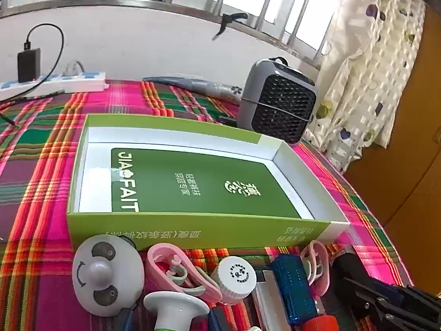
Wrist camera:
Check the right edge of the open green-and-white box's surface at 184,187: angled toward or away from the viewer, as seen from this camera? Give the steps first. Normal (right, down, forward): [0.34, -0.81, -0.48]
Result: Away.
